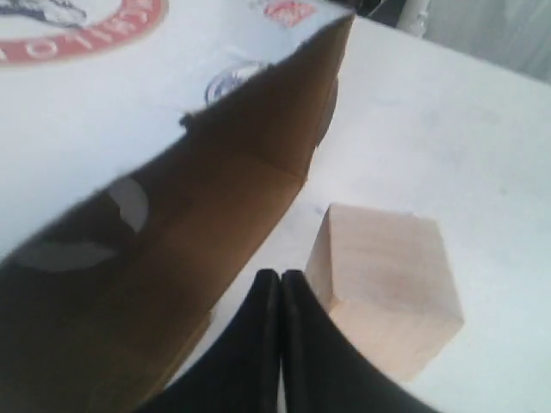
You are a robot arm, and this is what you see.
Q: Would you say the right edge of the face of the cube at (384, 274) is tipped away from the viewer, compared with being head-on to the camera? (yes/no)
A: Yes
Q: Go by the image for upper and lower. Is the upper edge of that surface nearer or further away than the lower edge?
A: Further away
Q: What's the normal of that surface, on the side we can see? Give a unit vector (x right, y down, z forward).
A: x=0.17, y=-0.68, z=-0.71
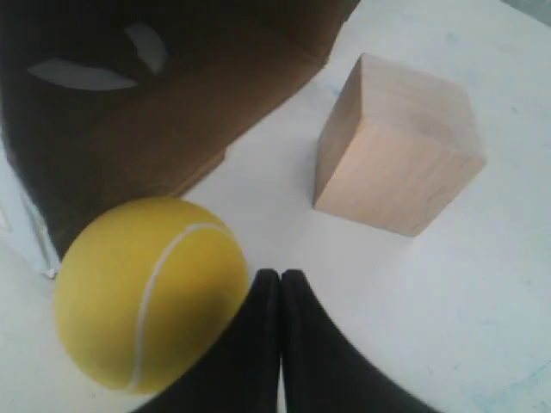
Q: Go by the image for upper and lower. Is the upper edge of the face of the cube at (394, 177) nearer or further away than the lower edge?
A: Nearer
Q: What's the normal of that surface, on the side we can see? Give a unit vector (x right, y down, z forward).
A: x=-0.10, y=0.74, z=-0.66
